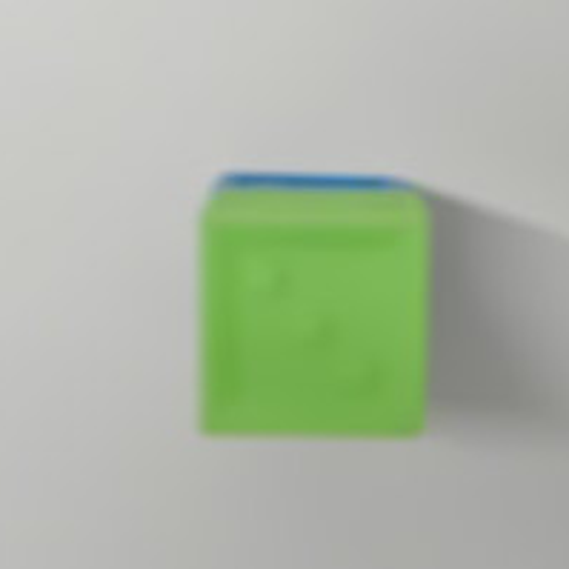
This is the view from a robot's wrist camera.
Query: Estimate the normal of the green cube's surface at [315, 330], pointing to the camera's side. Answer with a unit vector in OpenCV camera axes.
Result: x=-0.02, y=0.13, z=-0.99
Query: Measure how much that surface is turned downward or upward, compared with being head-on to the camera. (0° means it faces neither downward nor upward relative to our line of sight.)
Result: 9° downward
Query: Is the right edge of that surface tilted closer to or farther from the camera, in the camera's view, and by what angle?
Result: 0°
